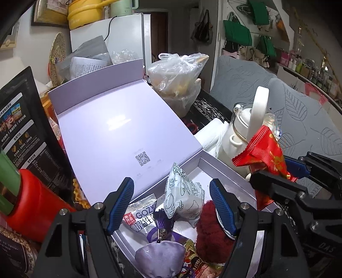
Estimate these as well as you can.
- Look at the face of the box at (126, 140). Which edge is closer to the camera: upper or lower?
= Lower.
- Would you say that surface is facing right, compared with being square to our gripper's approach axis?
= Yes.
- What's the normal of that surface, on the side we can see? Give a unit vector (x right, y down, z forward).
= [0.28, -0.46, -0.84]
